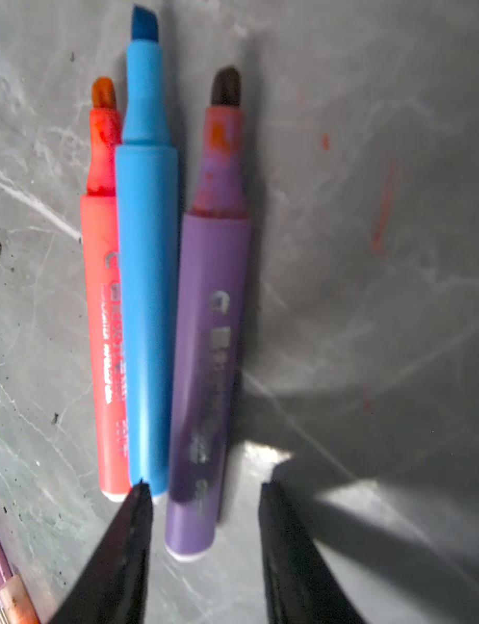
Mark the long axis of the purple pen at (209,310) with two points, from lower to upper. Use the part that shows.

(189,561) and (231,67)

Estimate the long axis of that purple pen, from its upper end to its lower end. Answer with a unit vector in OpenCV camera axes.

[-0.11, 0.93, 0.35]

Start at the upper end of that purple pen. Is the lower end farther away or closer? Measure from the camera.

Farther away.

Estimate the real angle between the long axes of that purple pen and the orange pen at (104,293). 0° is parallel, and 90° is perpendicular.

4 degrees.

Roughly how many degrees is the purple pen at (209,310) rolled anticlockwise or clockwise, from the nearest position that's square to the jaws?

Clockwise by 4 degrees.

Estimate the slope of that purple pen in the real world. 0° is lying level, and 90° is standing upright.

1 degree.

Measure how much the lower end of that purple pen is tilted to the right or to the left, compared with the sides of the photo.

Left by 5 degrees.

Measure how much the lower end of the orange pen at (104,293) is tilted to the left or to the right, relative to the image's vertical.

Right by 2 degrees.

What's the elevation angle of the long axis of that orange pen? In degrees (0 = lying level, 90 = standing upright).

3 degrees.

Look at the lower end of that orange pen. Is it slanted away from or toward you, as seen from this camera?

Away.

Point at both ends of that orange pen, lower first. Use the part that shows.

(113,502) and (97,76)

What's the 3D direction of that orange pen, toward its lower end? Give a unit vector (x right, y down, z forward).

[-0.07, 0.95, 0.30]

